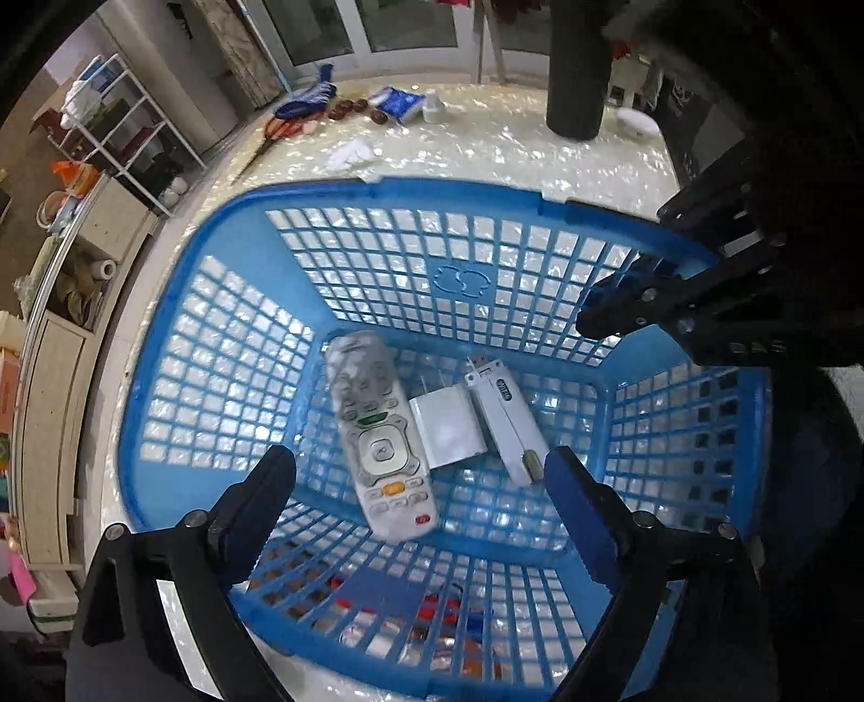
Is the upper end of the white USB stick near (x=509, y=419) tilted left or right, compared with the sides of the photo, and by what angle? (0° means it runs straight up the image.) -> 25° left
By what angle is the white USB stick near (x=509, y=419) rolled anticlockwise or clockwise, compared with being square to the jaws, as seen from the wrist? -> 27° anticlockwise
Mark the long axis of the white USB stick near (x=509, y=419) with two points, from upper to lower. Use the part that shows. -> (x=479, y=358) and (x=538, y=481)
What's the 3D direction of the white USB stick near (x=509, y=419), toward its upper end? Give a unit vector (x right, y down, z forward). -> x=-0.39, y=-0.85, z=0.36
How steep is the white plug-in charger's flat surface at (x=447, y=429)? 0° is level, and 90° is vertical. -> 4°
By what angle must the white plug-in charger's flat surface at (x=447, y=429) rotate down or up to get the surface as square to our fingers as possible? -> turn it 35° down
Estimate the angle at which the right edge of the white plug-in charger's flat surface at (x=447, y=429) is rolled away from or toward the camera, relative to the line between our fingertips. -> 5° toward the camera
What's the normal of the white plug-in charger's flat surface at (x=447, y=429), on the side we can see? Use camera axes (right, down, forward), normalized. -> x=-0.05, y=-0.35, z=-0.93
